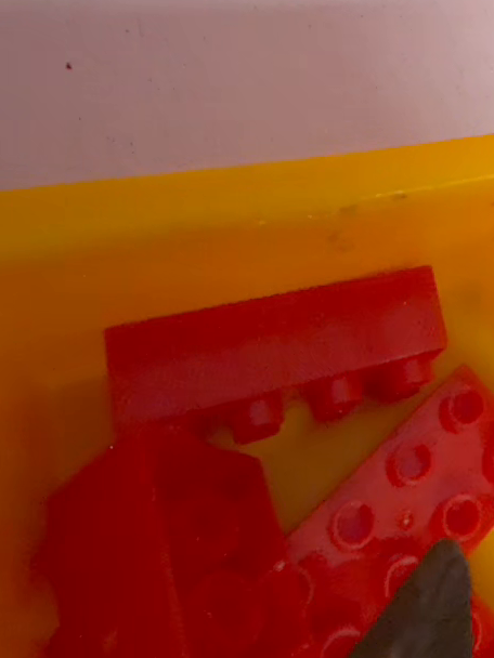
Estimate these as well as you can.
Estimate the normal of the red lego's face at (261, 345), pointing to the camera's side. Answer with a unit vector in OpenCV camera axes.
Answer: x=0.04, y=-0.20, z=-0.98
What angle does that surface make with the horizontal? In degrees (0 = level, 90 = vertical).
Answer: 2°
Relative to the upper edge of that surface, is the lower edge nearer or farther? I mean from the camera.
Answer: nearer
